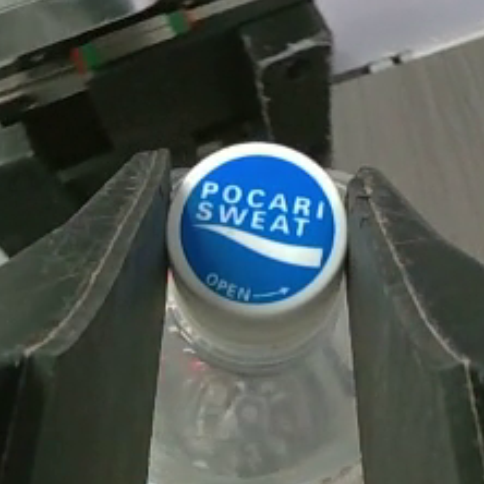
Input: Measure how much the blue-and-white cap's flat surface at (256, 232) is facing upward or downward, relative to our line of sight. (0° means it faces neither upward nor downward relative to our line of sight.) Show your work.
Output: Normal (right, down, forward): (-0.01, -0.22, -0.98)
Result: 13 deg upward
